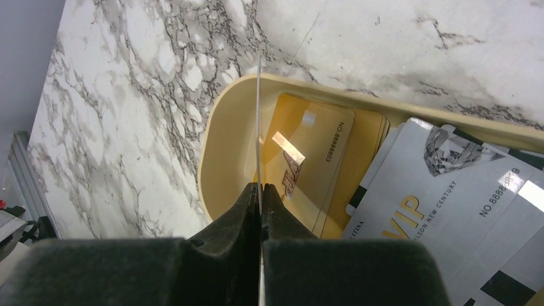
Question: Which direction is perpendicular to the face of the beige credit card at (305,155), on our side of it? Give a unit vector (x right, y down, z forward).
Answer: x=-0.56, y=0.05, z=-0.83

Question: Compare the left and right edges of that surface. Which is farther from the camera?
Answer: the left edge

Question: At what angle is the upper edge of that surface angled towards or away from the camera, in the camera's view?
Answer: 3° towards the camera

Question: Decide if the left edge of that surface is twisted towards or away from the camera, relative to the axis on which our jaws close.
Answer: away from the camera

